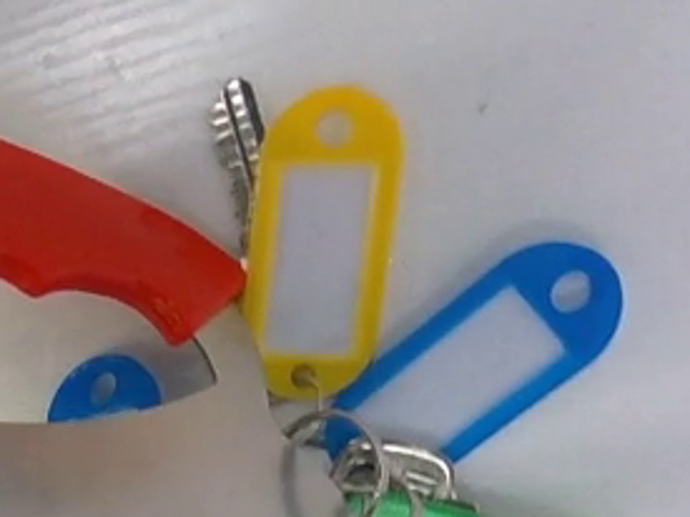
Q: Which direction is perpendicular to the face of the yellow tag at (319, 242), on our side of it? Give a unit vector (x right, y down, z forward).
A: x=0.12, y=-0.02, z=-0.99
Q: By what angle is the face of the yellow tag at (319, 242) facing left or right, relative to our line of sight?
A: right by 6°
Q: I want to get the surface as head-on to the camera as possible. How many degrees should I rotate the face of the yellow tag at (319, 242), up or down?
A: turn it down by 2°
